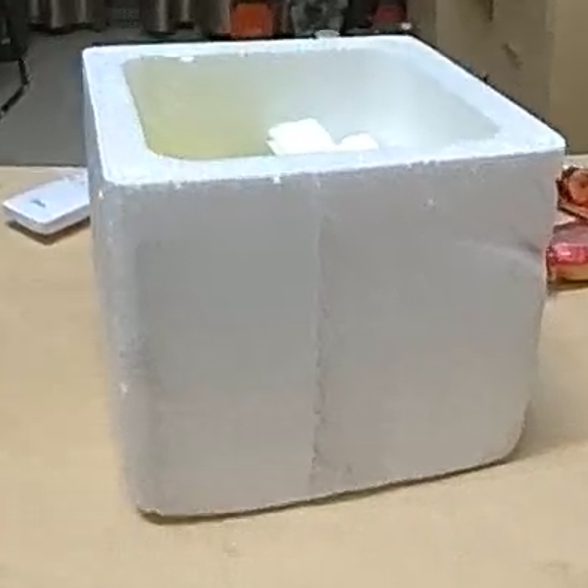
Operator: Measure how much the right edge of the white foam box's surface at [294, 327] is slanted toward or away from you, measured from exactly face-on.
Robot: 8 degrees away.
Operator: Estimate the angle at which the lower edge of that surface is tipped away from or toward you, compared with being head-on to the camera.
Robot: 33 degrees away.
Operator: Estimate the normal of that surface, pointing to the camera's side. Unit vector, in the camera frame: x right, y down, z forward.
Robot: (0.11, 0.51, -0.85)
